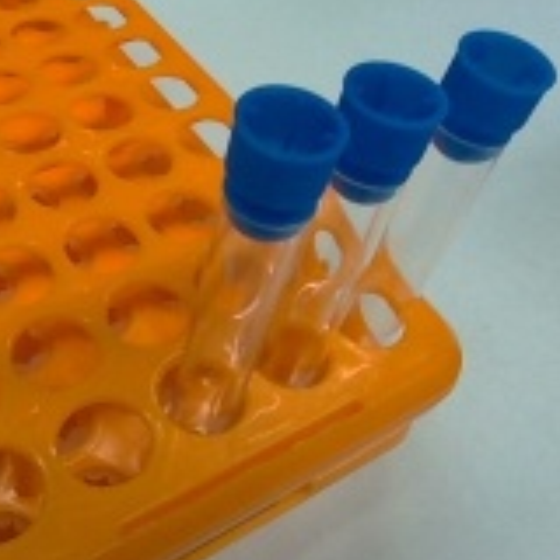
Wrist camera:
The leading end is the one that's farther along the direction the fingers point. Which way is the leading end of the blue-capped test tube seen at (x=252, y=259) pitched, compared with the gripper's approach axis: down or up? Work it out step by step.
Ends: lower (x=198, y=433); upper (x=303, y=90)
Axis, upper to lower (right, down, forward): [-0.21, 0.56, 0.80]
Fingers: [-0.15, -0.44, 0.88]
Result: Down
